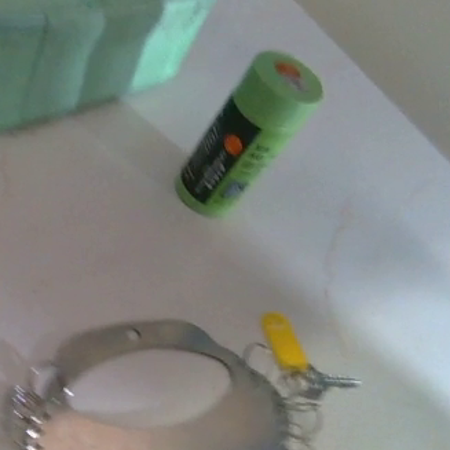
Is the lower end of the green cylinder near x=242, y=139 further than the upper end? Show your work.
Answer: Ends: lower x=189, y=206; upper x=302, y=63
Axis, upper to lower (right, down, forward): [-0.54, 0.62, 0.57]
Result: Yes
